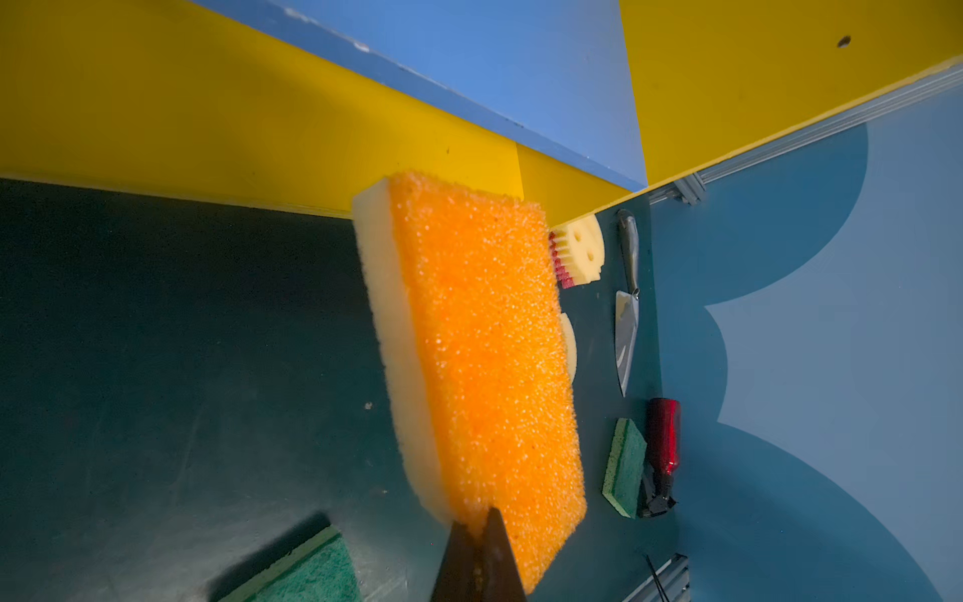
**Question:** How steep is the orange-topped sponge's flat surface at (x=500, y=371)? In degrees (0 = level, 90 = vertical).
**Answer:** 5°

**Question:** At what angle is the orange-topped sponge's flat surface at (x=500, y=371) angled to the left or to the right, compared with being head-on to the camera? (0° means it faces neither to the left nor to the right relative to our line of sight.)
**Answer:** right by 52°

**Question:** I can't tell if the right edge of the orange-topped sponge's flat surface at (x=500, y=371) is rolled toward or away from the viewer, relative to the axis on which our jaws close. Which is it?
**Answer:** away

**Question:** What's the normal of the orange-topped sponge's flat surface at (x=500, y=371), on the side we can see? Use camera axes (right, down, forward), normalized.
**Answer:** x=0.75, y=-0.18, z=-0.64

